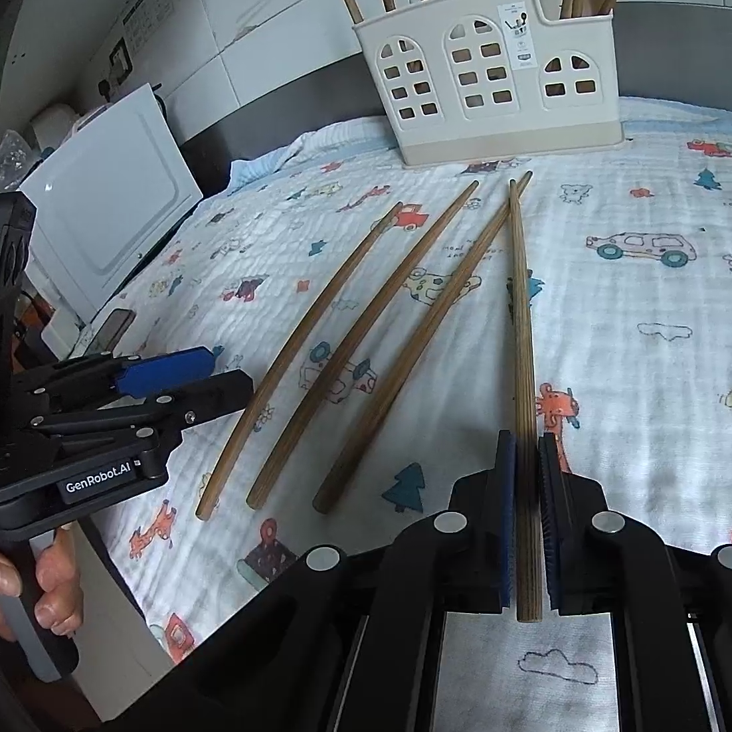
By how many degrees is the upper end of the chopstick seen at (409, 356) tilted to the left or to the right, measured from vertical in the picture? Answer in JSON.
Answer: {"direction": "right", "degrees": 31}
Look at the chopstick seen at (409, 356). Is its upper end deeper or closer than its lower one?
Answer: Deeper
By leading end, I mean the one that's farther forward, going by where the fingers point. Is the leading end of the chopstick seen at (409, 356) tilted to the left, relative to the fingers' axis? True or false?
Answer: False
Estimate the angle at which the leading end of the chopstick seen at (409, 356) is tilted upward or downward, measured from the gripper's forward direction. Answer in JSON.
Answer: {"direction": "up", "degrees": 38}
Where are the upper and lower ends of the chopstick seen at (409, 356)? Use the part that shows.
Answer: (509, 205) and (320, 512)
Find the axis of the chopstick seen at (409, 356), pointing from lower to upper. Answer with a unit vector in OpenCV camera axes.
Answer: x=0.52, y=-0.78, z=0.35
